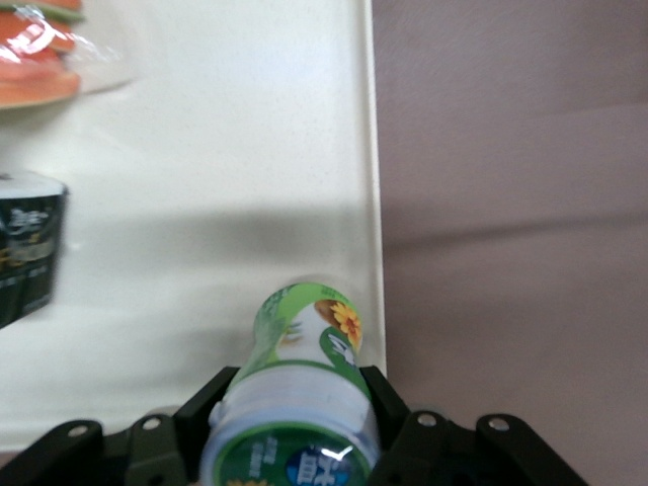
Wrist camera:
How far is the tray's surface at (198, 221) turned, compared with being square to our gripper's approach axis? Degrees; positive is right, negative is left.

-1

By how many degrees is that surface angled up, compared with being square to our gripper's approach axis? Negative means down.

-6

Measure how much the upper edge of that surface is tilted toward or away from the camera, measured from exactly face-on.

11° toward

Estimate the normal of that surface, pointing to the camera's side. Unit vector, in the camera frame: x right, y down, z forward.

[-0.02, 0.23, -0.97]

